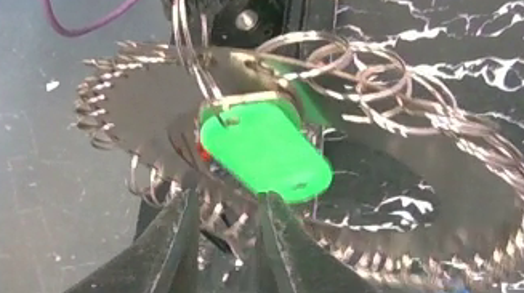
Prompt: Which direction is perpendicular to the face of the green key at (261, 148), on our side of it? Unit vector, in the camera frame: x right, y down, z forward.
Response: x=0.00, y=0.74, z=-0.68

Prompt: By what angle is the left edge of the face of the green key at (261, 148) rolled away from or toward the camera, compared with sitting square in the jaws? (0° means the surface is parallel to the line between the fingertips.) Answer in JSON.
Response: {"direction": "away", "degrees": 2}

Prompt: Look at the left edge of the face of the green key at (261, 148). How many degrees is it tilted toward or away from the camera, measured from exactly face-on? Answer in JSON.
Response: {"direction": "none", "degrees": 0}

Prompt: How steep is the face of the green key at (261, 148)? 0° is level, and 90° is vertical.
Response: 71 degrees.

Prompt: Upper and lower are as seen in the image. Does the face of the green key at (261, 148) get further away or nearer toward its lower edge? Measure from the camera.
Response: Further away.

